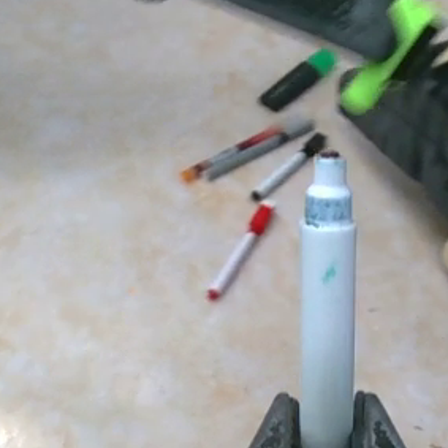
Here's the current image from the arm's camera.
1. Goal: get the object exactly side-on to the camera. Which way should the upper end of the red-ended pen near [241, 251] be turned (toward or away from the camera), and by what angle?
turn it toward the camera by 32 degrees
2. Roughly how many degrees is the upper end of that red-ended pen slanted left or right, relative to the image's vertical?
right by 32 degrees
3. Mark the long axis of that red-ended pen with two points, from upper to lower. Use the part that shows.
[271, 203] and [211, 299]
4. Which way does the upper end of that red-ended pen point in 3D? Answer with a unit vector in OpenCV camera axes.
x=0.47, y=-0.70, z=0.54
